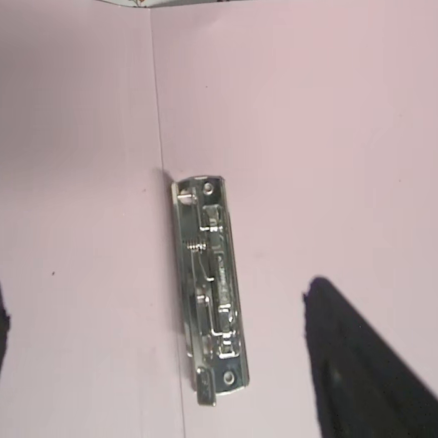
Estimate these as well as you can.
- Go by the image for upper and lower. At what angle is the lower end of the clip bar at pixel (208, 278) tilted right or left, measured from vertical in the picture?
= 7° right
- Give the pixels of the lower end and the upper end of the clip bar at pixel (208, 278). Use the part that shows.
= (224, 404) and (195, 176)
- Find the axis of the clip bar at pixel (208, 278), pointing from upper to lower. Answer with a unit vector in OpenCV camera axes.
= [0.13, 0.99, 0.03]
